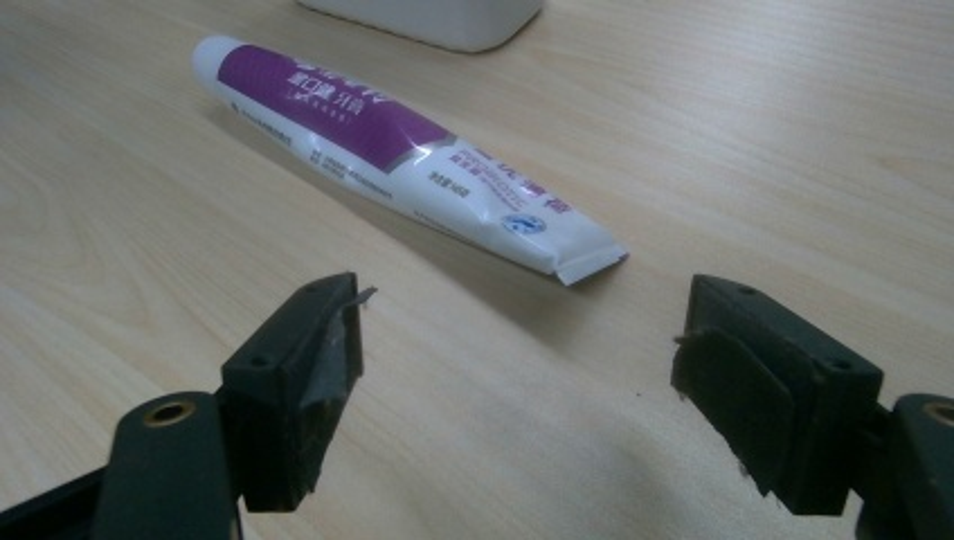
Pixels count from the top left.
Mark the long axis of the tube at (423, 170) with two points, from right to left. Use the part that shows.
(616, 272) and (194, 50)
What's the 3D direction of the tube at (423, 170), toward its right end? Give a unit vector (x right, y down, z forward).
x=0.79, y=0.47, z=-0.40
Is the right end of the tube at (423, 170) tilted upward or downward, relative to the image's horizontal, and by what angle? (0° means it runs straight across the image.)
Down by 28 degrees
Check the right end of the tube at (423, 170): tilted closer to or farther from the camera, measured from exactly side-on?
Closer
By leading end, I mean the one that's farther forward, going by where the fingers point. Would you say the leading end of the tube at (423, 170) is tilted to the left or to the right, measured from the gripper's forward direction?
Left
